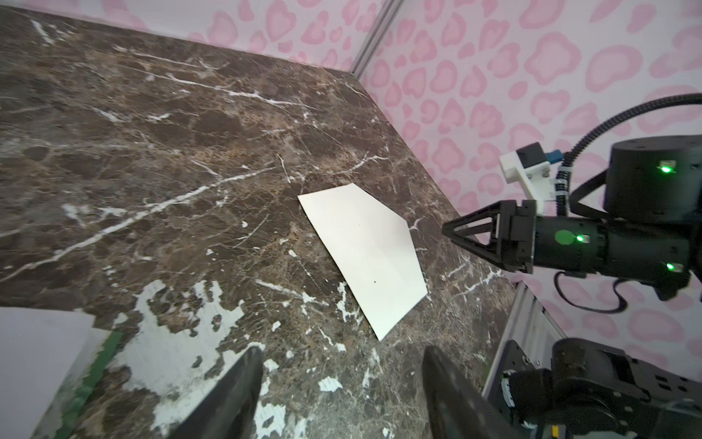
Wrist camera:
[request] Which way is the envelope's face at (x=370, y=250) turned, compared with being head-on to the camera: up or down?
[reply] Up
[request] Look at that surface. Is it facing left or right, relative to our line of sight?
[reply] Right
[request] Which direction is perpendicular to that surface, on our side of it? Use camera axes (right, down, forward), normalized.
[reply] x=0.53, y=-0.53, z=-0.66
